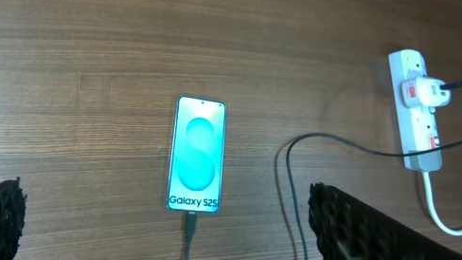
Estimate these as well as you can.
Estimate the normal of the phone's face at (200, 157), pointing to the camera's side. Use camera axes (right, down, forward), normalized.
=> x=0.44, y=-0.09, z=-0.89
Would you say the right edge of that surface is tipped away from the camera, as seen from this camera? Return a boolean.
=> True
